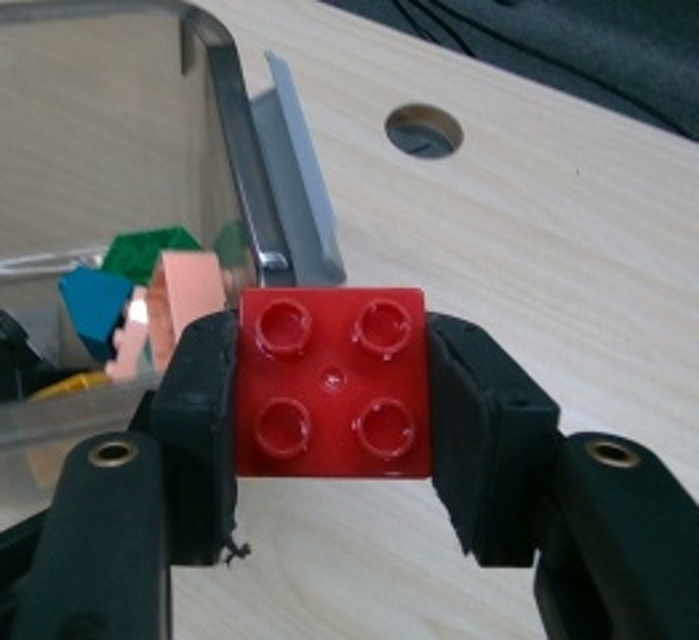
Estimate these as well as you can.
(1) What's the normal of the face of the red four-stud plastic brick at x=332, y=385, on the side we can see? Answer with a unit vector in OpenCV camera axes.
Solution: (0.06, -0.25, -0.97)
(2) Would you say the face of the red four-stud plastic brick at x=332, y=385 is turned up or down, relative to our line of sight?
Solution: Up.
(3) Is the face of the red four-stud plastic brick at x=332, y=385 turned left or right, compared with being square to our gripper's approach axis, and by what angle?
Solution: 5° left.
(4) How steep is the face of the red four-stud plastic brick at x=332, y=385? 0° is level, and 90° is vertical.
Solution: 15°.
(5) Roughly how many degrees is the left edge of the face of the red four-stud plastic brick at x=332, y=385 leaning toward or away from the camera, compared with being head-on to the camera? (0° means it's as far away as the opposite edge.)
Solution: 2° toward.
